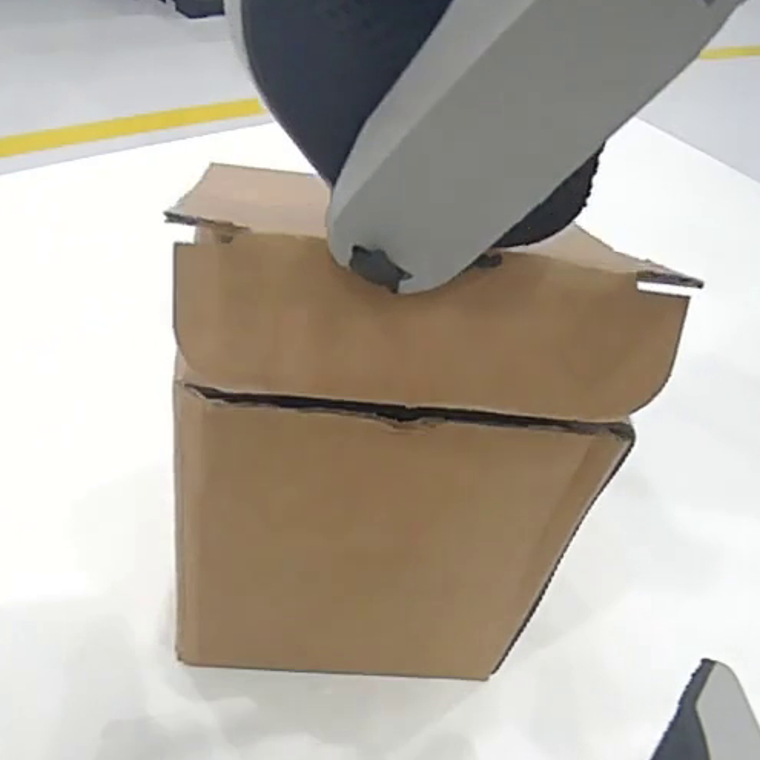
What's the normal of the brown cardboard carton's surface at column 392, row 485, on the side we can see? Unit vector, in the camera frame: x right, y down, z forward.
(0.09, 0.51, -0.85)

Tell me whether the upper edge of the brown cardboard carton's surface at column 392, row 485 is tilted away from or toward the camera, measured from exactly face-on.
Toward the camera

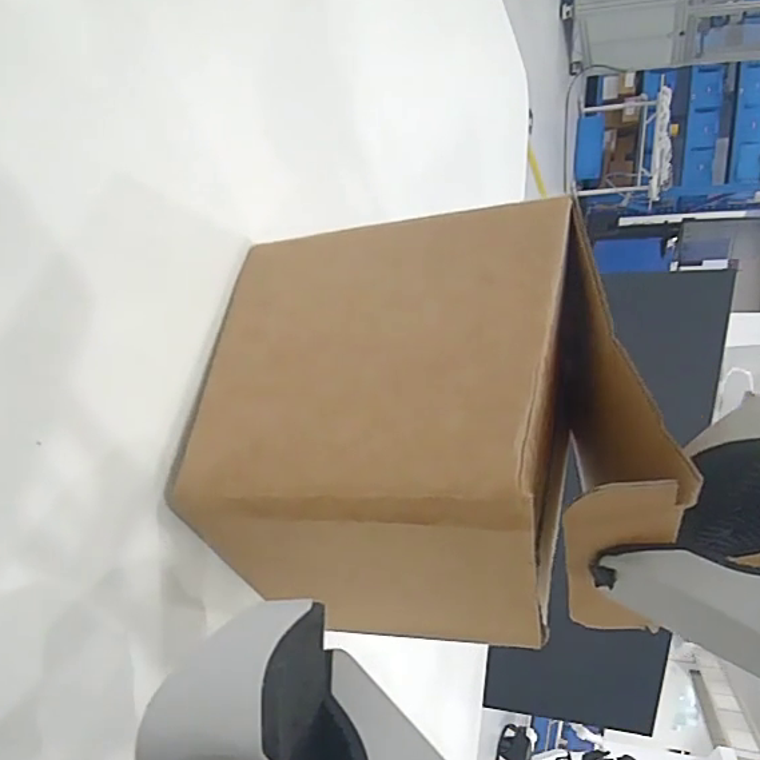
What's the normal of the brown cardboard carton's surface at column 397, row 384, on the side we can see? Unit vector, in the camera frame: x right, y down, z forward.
(-0.24, -0.66, -0.71)

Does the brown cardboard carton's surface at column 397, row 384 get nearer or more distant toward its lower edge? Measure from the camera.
Nearer

